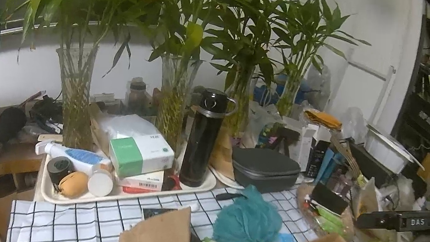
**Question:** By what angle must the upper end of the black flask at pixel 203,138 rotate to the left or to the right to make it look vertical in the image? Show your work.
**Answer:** Ends: upper 218,91; lower 187,186
Result: Turn it 18 degrees to the left.

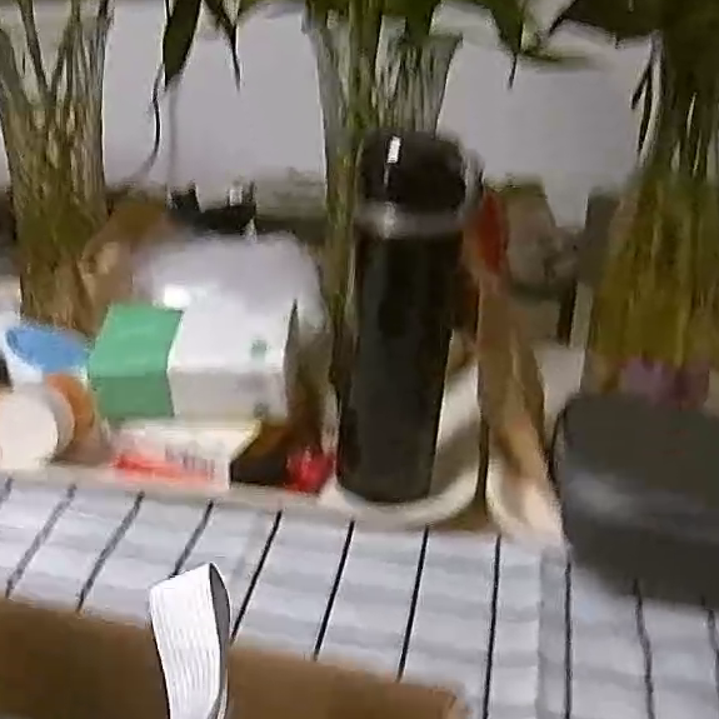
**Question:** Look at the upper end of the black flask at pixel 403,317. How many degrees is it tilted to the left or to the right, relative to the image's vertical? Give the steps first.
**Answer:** Ends: upper 418,132; lower 382,503
Result: 6 degrees to the right.

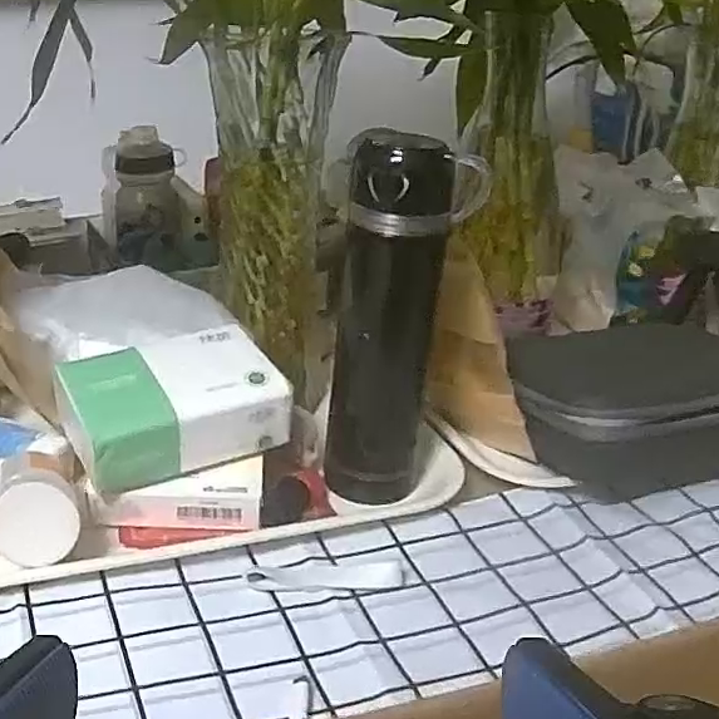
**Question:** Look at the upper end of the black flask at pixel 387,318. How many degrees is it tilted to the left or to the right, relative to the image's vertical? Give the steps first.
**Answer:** Ends: upper 408,133; lower 363,504
Result: 7 degrees to the right.

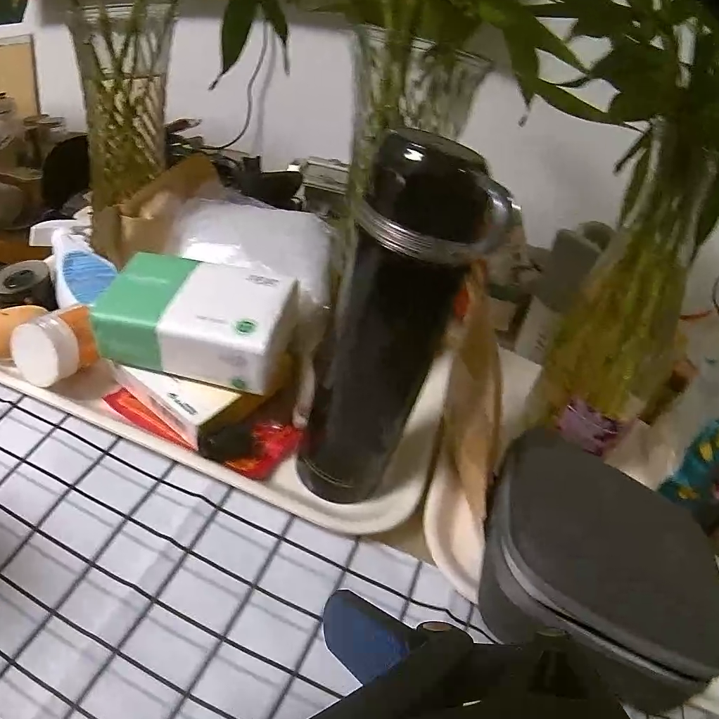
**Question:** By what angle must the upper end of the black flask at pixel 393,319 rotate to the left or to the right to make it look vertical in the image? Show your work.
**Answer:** Ends: upper 446,139; lower 322,497
Result: Turn it 19 degrees to the left.

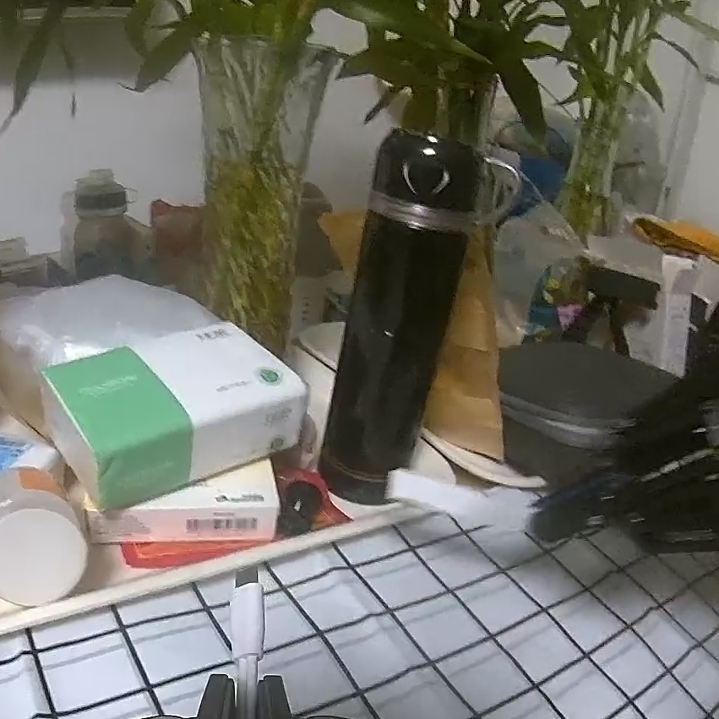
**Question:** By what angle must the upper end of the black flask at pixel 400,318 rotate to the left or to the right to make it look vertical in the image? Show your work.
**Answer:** Ends: upper 435,135; lower 357,502
Result: Turn it 12 degrees to the left.

